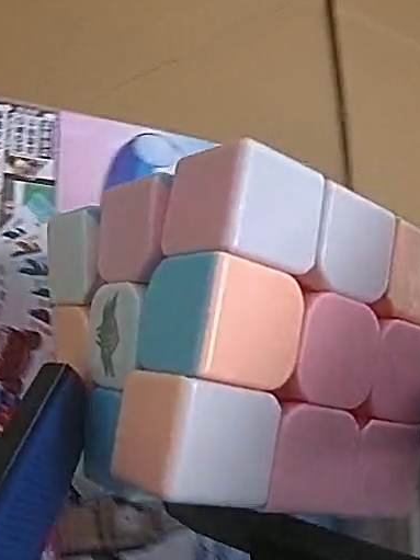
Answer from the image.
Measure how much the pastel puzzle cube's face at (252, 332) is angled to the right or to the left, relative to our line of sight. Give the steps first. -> Normal (right, down, forward): [0.53, 0.00, -0.85]
Result: 36° right
